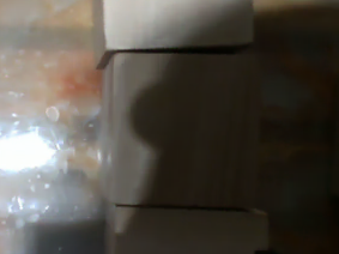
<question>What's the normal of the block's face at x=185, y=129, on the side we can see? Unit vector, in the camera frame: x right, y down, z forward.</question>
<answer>x=0.17, y=-0.03, z=-0.98</answer>
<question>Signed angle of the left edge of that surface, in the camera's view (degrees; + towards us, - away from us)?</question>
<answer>11</answer>
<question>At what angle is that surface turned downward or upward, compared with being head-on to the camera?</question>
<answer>upward by 2 deg</answer>
